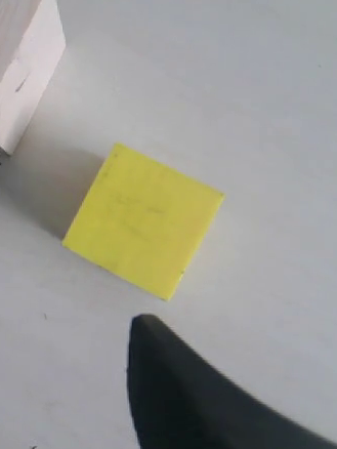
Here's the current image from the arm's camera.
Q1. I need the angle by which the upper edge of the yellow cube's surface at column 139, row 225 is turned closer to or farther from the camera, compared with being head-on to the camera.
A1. farther from the camera by 3 degrees

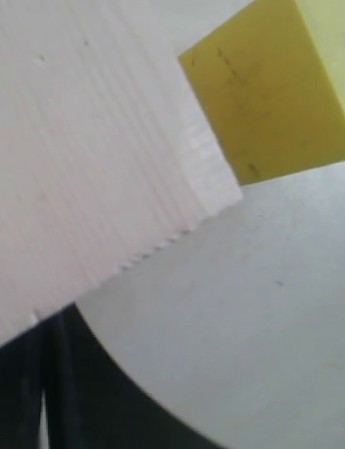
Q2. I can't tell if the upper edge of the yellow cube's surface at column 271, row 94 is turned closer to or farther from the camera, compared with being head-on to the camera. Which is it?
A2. closer to the camera

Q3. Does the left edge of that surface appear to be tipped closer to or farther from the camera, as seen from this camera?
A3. farther from the camera

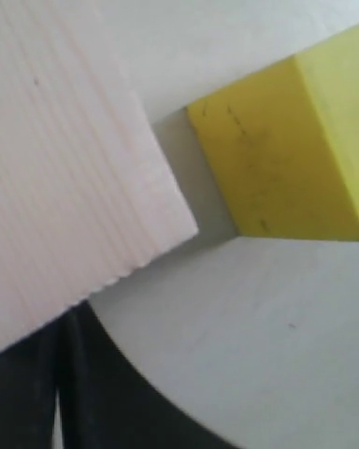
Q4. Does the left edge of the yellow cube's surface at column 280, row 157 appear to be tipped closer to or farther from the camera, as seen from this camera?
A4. farther from the camera

